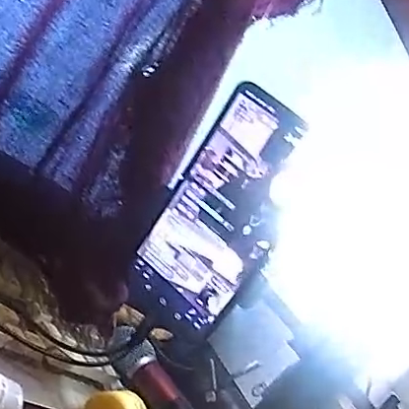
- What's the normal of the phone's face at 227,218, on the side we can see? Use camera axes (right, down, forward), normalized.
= [-0.33, -0.13, -0.94]
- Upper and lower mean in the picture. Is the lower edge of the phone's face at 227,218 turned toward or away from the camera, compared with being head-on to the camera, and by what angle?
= toward by 7 degrees
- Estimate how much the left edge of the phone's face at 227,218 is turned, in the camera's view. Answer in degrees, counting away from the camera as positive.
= 17
